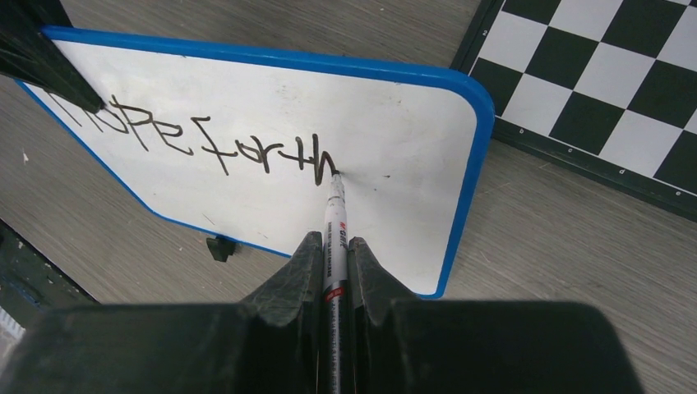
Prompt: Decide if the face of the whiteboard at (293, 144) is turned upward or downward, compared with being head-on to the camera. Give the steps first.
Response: Normal (right, down, forward): [-0.31, 0.78, -0.55]
Result: Down

